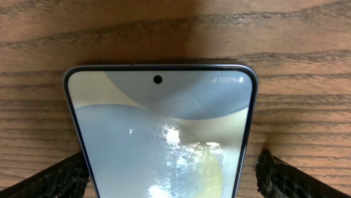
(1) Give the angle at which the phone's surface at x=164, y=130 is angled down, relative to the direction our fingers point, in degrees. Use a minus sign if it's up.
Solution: -2
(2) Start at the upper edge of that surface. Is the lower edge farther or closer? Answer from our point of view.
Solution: farther
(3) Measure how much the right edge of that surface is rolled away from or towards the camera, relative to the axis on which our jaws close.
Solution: towards by 1°
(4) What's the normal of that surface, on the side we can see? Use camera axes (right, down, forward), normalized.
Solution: [-0.02, 0.41, -0.91]
